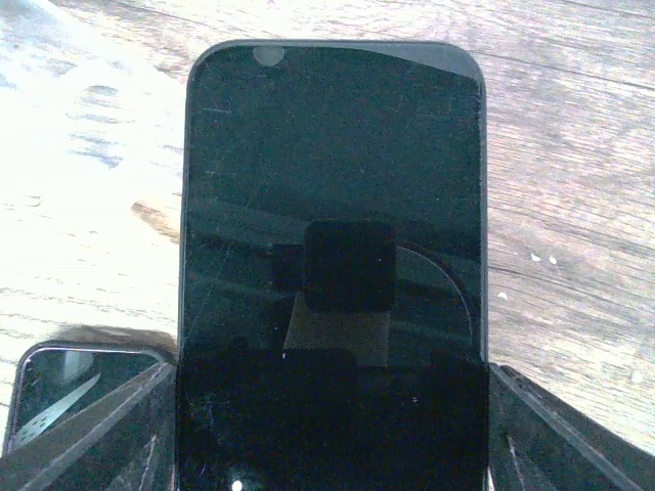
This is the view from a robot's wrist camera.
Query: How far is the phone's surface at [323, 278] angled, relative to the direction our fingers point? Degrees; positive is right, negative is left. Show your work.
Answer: Normal (right, down, forward): x=-0.01, y=-0.09, z=-1.00
Fingers: x=0.01, y=-0.42, z=0.91
Result: 0
